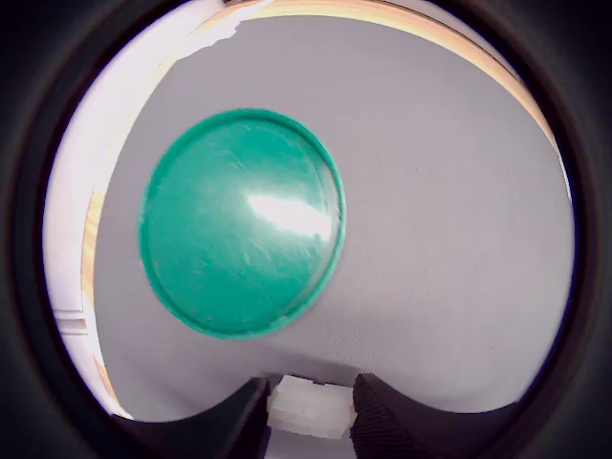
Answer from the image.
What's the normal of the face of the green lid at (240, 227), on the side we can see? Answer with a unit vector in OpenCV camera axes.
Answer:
x=-0.13, y=-0.12, z=-0.98
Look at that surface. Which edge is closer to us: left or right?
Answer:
right
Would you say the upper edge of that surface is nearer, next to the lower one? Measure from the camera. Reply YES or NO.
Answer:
NO
